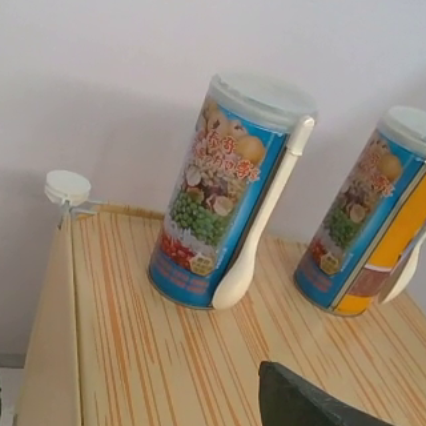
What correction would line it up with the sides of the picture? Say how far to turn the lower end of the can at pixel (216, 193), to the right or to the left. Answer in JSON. {"turn": "right", "degrees": 23}
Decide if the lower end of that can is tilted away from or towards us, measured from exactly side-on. away
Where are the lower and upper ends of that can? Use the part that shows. (171, 299) and (267, 75)
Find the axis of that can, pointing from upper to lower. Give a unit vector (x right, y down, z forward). x=-0.35, y=0.83, z=0.44
